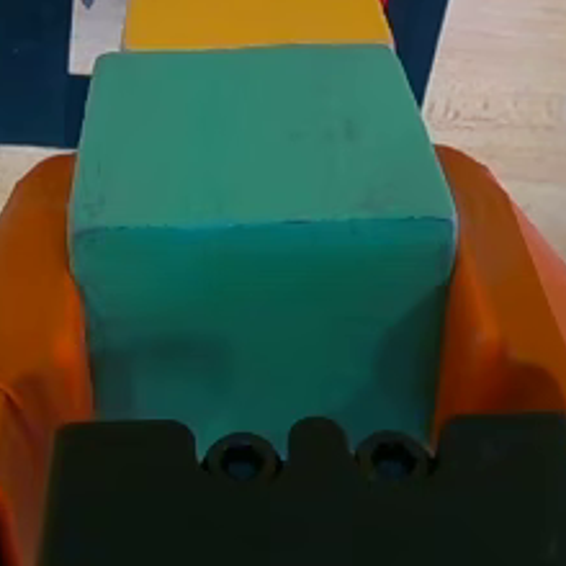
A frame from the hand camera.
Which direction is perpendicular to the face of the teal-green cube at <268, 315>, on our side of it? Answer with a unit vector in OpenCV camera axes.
[0.06, 0.63, -0.78]
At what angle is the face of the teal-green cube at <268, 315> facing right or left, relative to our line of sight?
4° right
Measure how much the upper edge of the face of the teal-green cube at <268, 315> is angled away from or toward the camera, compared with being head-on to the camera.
41° toward the camera
